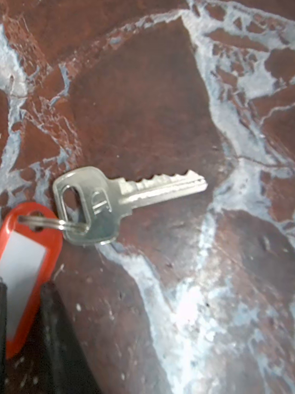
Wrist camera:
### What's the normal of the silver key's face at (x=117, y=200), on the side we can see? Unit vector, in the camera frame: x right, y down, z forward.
x=0.33, y=-0.04, z=-0.94

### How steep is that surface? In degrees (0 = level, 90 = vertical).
2°.

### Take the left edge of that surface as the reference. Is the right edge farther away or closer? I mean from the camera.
Farther away.

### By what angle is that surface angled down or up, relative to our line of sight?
2° up.

